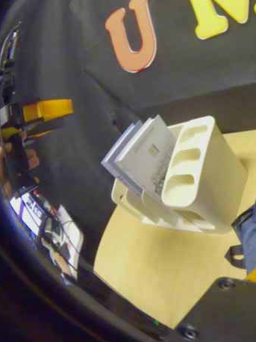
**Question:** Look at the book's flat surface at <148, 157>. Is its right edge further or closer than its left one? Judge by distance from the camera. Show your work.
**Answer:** Normal (right, down, forward): [0.51, -0.10, -0.86]
Result: further

